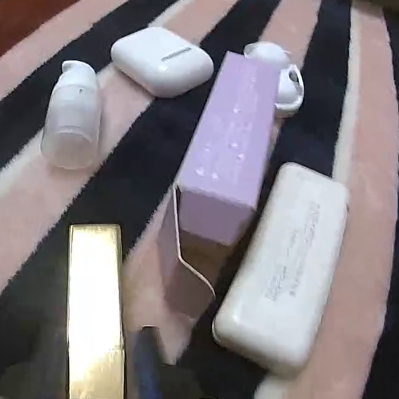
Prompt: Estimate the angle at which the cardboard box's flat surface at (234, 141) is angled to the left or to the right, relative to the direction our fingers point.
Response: to the left by 11 degrees

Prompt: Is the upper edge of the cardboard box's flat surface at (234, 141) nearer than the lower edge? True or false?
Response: false

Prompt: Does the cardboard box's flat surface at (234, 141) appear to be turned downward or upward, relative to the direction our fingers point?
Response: upward

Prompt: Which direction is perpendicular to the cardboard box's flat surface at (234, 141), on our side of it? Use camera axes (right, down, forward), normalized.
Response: x=0.11, y=-0.59, z=-0.80

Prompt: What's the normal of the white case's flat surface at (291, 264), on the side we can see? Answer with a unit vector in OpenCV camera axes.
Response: x=0.20, y=-0.55, z=-0.81

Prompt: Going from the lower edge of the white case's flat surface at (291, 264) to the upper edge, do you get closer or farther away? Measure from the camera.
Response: farther away

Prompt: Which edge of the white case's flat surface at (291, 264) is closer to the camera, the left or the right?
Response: the left edge

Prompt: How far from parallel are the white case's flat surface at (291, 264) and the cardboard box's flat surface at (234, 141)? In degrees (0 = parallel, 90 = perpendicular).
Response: 6 degrees

